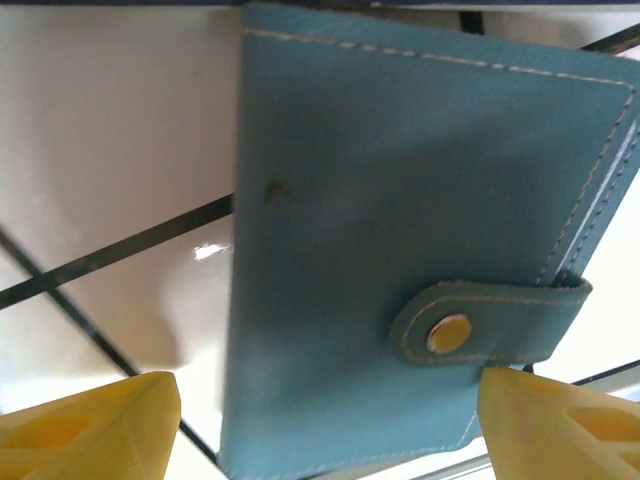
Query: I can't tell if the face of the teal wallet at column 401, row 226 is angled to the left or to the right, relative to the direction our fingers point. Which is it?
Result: To the right
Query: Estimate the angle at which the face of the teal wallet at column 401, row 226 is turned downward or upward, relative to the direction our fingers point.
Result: 3° downward
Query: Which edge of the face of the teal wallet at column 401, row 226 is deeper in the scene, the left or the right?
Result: The right edge
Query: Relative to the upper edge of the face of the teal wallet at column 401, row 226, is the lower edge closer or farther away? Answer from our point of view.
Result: Farther away
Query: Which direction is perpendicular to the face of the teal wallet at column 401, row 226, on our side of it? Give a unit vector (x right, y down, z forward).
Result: (0.19, 0.46, -0.87)
